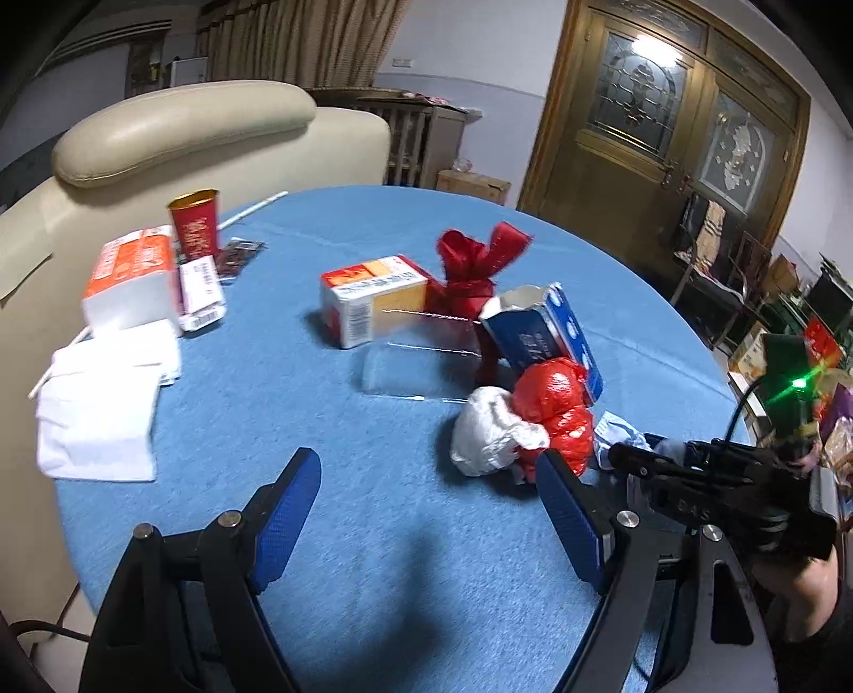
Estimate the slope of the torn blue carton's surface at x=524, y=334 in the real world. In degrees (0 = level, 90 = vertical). 88 degrees
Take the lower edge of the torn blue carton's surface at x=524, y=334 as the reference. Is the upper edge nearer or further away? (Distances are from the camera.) nearer
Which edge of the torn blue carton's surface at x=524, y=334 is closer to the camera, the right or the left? right
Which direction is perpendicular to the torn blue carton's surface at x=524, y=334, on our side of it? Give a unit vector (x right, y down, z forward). [-0.62, 0.47, -0.63]
